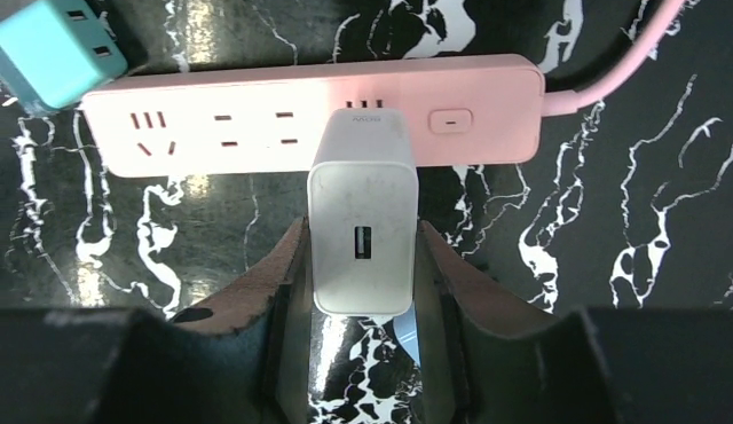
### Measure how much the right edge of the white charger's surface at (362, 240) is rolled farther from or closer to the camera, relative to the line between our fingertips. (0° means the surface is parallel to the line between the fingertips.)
closer by 1 deg

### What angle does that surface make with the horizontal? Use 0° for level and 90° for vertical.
5 deg

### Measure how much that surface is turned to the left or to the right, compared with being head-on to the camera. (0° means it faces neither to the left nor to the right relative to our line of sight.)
left by 2 deg

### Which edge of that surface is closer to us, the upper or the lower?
upper

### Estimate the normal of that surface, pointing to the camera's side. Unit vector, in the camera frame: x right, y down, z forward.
x=-0.03, y=0.42, z=-0.91

